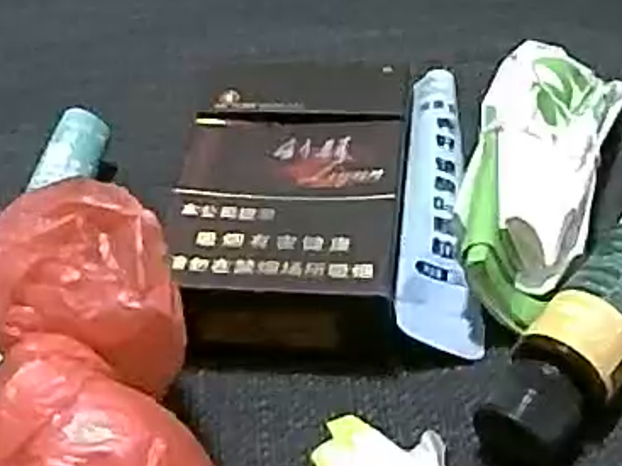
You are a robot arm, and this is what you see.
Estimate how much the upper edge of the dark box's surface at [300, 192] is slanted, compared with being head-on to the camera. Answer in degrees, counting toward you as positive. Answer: -47
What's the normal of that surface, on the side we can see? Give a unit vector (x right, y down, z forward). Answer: (-0.05, -0.71, -0.70)
